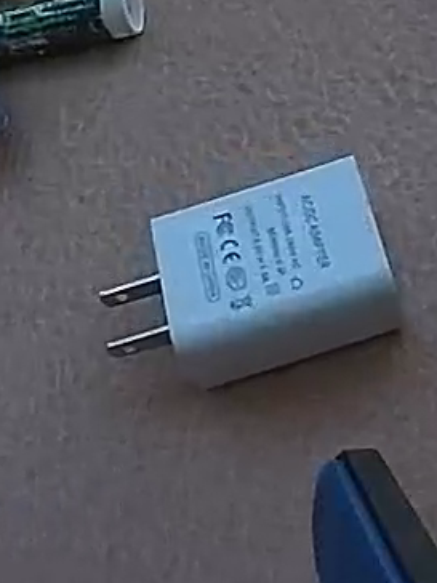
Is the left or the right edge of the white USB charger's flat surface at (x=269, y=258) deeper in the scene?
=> left
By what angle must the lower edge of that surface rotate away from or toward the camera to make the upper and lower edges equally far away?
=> turn it away from the camera by 27 degrees
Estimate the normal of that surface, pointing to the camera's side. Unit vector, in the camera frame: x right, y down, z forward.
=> (-0.26, -0.41, -0.87)
